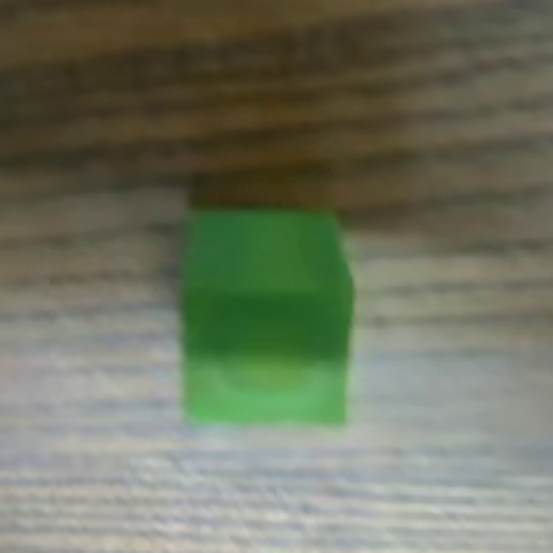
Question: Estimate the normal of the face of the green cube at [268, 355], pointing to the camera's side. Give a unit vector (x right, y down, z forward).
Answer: (0.07, 0.44, -0.90)

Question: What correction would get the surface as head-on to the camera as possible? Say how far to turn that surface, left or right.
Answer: Turn it 4 degrees left

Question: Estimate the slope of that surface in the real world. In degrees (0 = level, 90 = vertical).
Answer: 4 degrees

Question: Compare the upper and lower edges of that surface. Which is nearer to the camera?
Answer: Upper

